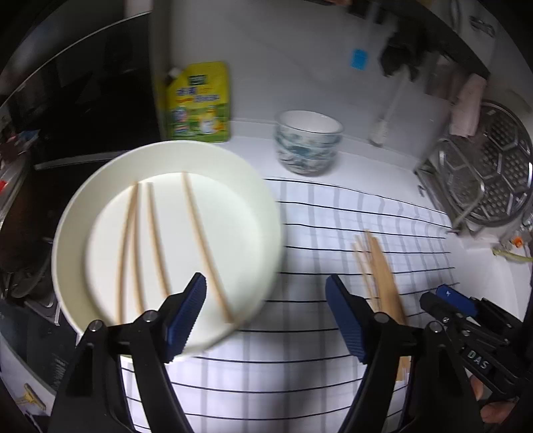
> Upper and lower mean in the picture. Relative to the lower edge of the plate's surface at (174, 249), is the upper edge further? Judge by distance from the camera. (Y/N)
Y
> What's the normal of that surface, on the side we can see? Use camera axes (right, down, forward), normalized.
x=0.15, y=-0.58, z=-0.80
